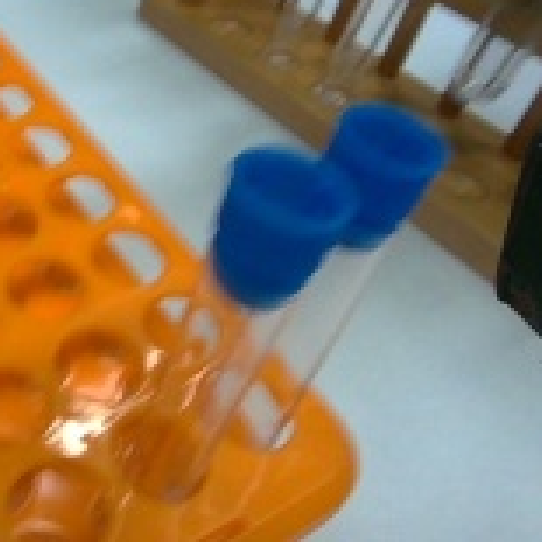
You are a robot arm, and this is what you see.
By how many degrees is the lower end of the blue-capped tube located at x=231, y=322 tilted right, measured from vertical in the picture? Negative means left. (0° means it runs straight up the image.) -25
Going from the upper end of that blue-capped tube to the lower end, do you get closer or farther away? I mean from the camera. Farther away.
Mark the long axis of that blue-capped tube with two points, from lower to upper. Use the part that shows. x=149, y=498 and x=309, y=156
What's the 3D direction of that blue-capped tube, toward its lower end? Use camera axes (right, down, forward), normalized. (-0.30, 0.61, 0.73)
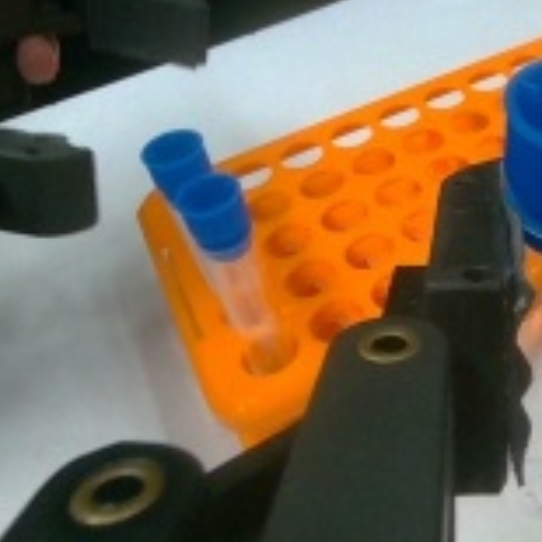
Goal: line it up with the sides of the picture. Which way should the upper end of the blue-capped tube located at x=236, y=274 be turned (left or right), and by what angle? Turn it 21 degrees right.
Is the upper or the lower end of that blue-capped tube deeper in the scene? The lower end.
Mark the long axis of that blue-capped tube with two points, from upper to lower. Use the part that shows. x=199, y=177 and x=273, y=371
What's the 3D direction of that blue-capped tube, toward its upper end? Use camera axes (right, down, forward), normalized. (-0.21, -0.63, -0.75)
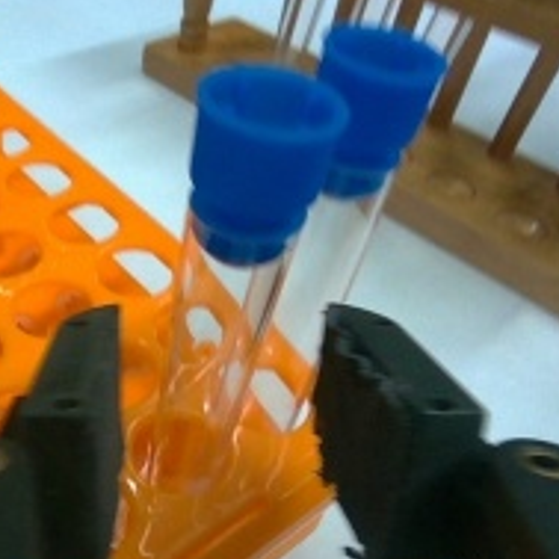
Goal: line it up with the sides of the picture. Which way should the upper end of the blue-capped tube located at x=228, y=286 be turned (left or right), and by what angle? Turn it 14 degrees left.
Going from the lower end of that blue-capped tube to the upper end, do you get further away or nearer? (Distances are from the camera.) Nearer.
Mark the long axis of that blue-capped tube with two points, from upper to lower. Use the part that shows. x=283, y=70 and x=176, y=489
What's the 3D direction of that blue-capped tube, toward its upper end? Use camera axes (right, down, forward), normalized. (0.23, -0.68, -0.70)
